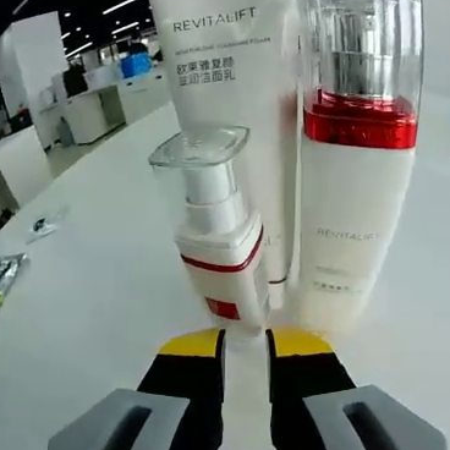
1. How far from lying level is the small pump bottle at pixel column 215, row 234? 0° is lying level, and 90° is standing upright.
81 degrees
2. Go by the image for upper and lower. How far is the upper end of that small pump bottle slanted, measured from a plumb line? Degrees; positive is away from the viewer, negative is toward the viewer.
9
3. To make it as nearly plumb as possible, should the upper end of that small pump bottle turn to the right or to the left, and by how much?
Turn it to the right by 1 degree
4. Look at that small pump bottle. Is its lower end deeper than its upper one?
Yes
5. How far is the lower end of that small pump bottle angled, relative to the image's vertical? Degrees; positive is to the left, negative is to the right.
-16
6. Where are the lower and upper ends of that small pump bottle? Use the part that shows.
column 246, row 337 and column 187, row 130
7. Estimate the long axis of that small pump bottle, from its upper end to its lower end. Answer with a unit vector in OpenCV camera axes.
(0.21, 0.83, 0.51)
